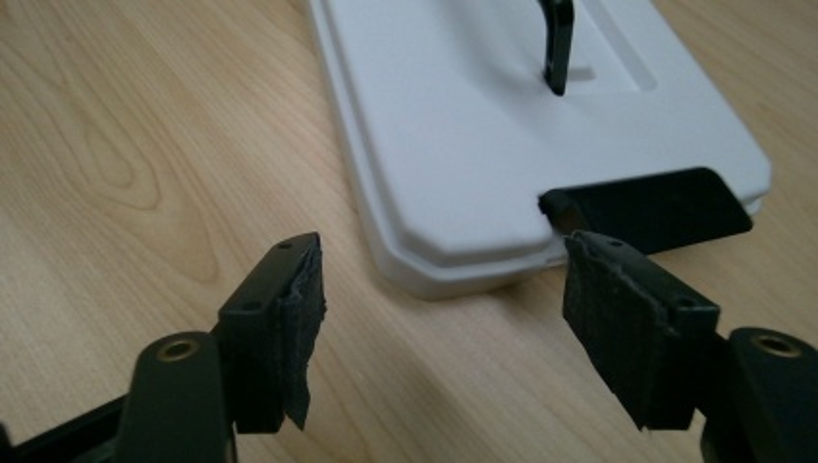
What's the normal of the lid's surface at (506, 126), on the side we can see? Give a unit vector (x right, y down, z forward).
x=0.19, y=-0.45, z=-0.87
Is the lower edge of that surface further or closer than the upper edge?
Closer.
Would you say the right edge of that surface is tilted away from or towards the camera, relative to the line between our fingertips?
Away from the camera.
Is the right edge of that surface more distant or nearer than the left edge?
More distant.
